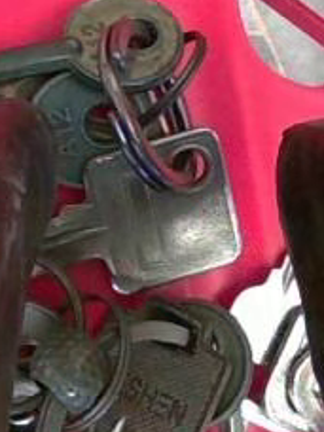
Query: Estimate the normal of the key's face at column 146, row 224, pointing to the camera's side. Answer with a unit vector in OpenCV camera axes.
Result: [0.18, 0.07, -0.98]
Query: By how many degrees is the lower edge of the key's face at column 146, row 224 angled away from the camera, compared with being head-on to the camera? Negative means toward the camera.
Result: 5
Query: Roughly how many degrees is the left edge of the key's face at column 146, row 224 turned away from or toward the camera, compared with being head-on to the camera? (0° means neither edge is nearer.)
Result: 9° toward.
